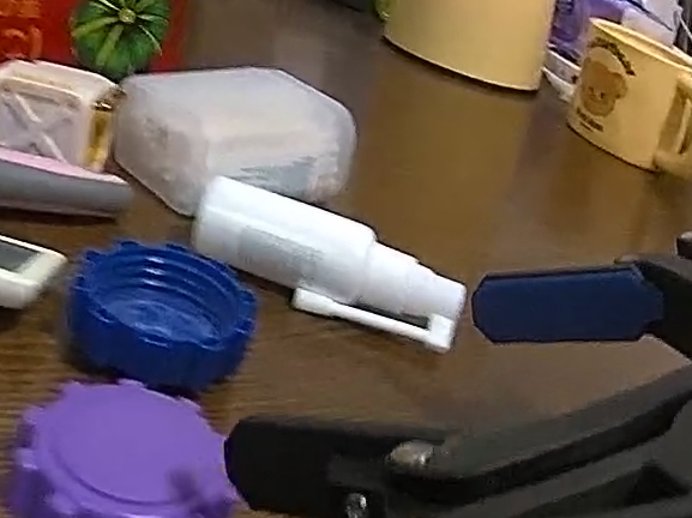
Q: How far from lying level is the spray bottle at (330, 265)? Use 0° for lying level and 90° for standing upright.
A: 7 deg
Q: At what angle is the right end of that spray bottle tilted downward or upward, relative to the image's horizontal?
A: Downward by 25 deg
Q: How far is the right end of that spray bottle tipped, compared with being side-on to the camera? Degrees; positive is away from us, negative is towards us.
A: 5
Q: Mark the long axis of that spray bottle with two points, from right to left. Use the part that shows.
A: (458, 328) and (199, 205)
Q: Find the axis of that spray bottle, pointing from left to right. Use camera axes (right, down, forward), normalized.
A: [0.91, 0.40, 0.09]
